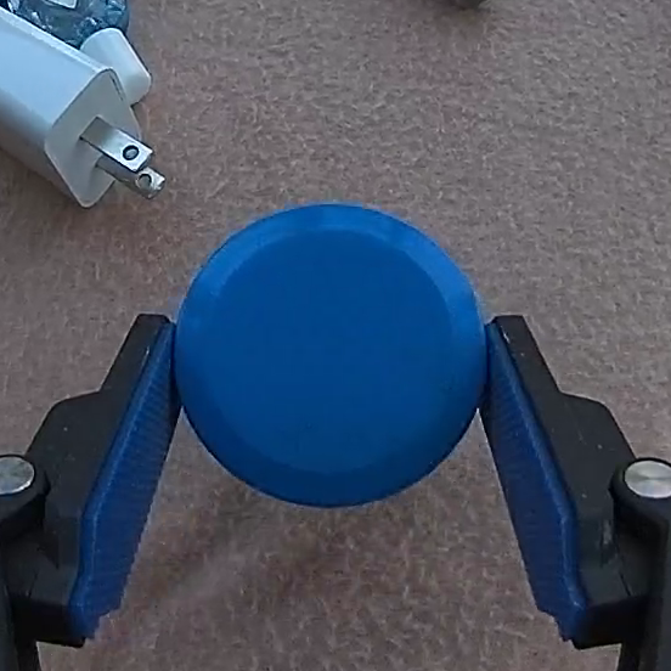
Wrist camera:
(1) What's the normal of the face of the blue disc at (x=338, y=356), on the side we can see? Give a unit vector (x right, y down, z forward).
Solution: [0.01, -0.10, -1.00]
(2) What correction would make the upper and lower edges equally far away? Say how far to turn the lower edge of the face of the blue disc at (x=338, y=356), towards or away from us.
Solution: Turn it 4 deg away from us
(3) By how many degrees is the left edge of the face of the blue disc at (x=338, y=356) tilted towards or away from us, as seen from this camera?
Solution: 1 deg towards
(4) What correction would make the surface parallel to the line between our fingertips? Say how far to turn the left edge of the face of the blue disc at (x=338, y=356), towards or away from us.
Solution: Turn it 1 deg towards us
